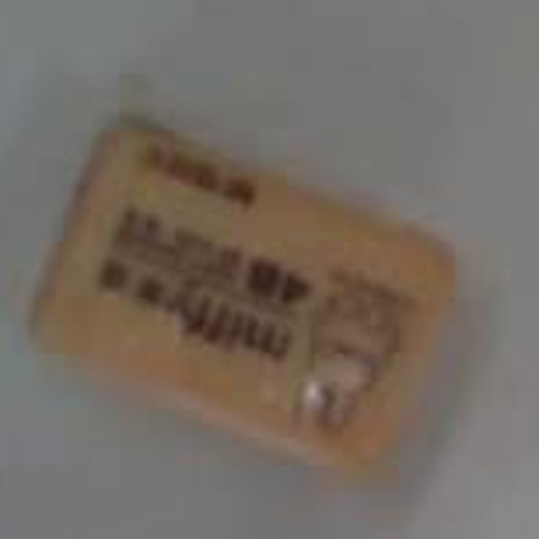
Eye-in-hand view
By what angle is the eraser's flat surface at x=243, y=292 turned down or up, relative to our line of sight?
4 degrees down

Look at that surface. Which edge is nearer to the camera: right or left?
the left edge

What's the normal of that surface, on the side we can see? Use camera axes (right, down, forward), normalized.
x=0.23, y=0.05, z=-0.97

